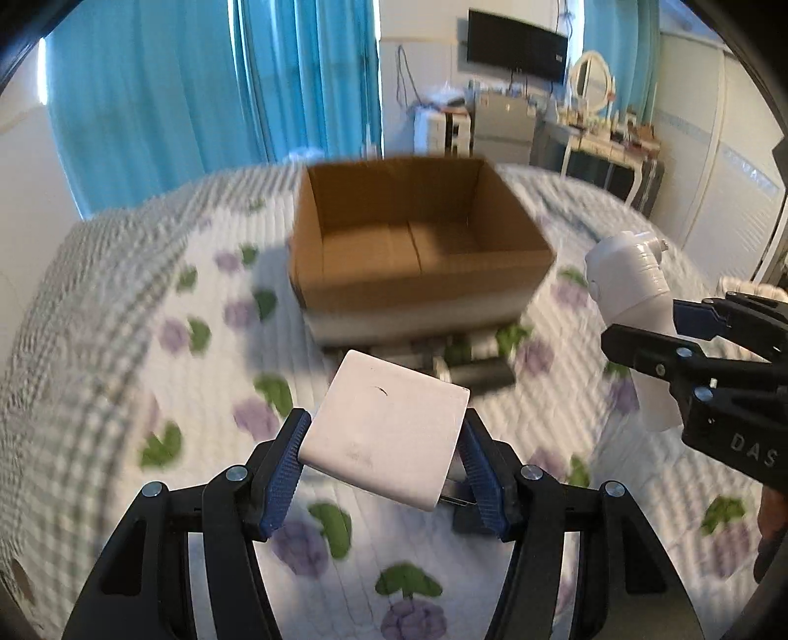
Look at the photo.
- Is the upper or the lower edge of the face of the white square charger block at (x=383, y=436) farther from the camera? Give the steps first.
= Normal (right, down, forward): x=0.05, y=-0.59, z=-0.81
Result: upper
